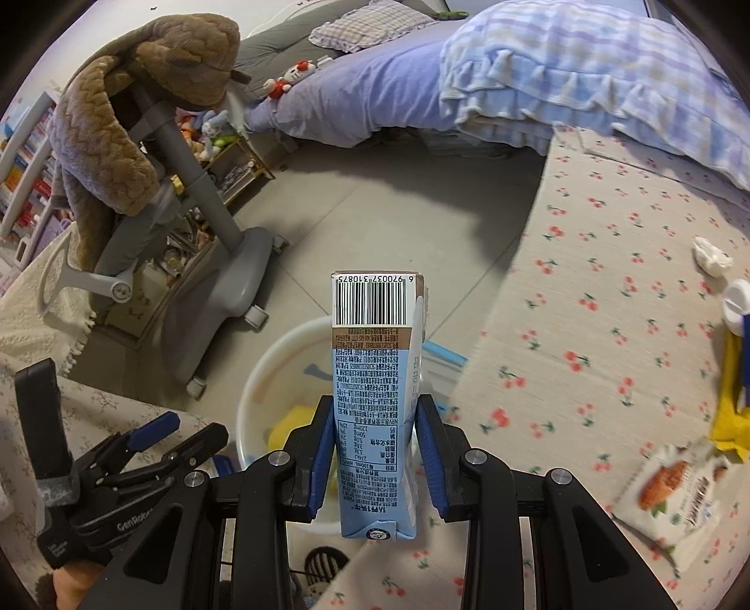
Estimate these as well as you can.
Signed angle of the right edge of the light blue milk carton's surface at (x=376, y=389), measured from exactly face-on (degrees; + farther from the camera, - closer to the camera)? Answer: -5
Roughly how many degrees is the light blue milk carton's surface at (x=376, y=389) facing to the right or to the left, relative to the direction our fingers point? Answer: 5° left.
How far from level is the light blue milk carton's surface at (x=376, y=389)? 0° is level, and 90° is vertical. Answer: 34°.
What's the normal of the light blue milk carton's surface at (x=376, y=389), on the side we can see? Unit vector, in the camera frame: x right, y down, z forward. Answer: [-0.10, -0.05, -0.99]
